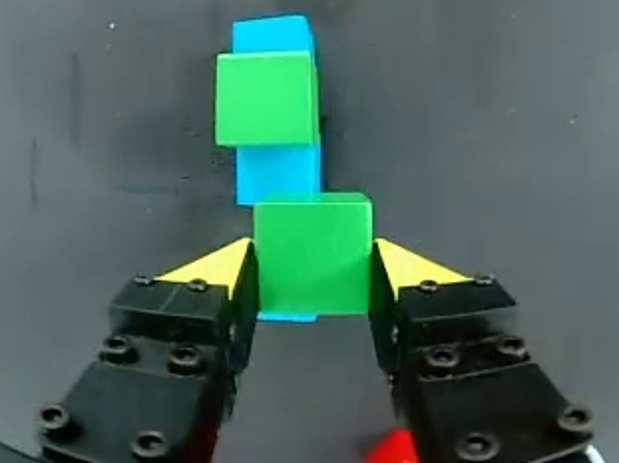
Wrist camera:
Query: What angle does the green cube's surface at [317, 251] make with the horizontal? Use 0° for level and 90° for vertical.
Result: 5°.
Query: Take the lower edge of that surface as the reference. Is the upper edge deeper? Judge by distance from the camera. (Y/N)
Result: N
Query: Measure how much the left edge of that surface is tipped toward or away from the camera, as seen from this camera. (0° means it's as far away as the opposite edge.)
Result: Away by 2°.
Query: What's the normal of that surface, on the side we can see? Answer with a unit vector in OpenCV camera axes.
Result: x=-0.05, y=0.11, z=-0.99
